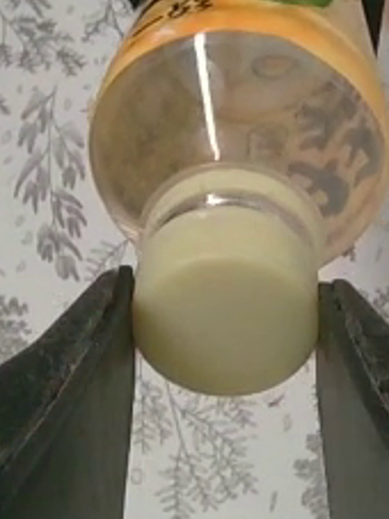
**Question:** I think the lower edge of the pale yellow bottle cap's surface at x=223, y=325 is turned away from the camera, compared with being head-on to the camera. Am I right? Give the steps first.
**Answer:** Normal (right, down, forward): (-0.01, 0.52, -0.86)
Result: Yep.

